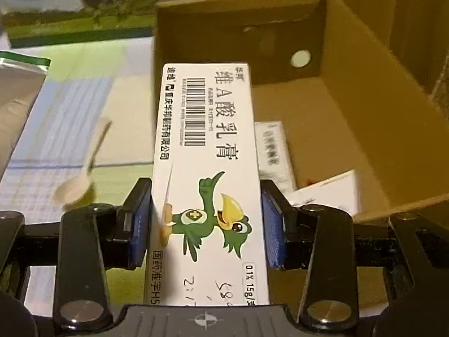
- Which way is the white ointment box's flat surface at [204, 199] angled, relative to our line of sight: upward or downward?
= Up.
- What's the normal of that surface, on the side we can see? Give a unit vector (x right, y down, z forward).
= [0.02, -0.57, -0.82]
